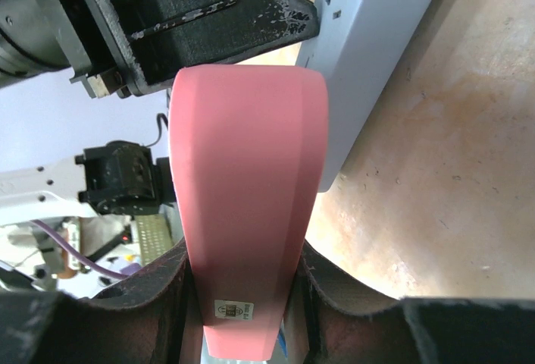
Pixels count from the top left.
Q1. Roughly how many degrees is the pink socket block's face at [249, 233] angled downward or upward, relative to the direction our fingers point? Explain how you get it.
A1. Normal (right, down, forward): [0.06, 0.64, -0.77]
Fingers: [-0.03, -0.76, 0.65]
Result: upward by 10°

